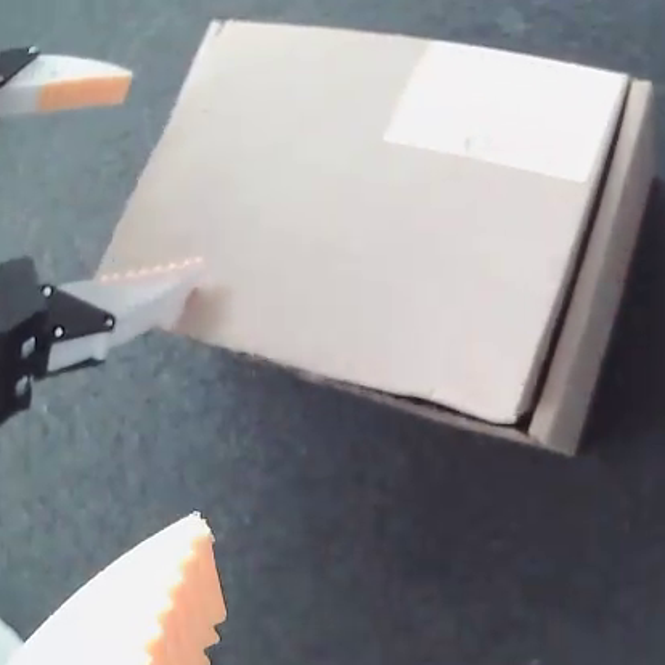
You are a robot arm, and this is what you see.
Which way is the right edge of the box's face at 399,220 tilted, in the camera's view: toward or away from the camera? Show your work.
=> Normal (right, down, forward): [-0.38, -0.21, -0.90]
Result: toward the camera
